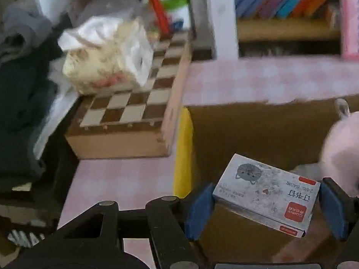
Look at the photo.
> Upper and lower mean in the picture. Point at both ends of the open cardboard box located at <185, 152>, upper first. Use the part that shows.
<186, 107> and <185, 198>
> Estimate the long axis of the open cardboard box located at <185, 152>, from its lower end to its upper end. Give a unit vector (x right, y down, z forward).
[0.03, -0.80, 0.60]
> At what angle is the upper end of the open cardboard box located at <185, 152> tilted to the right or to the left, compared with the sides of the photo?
right by 1 deg
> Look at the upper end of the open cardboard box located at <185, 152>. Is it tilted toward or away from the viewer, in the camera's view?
away
